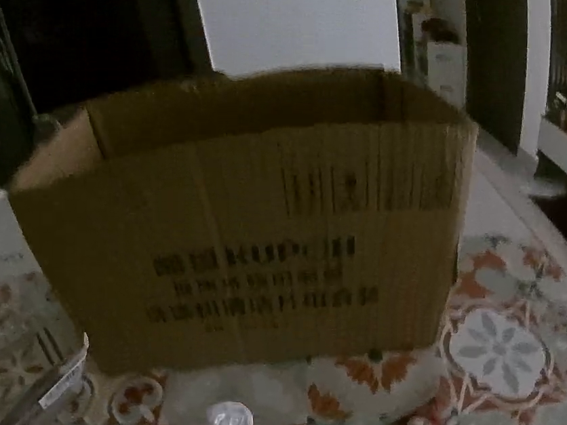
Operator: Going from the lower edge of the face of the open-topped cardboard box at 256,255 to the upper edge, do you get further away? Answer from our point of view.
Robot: No
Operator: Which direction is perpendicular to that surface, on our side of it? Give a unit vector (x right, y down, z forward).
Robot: (0.07, 0.52, -0.85)
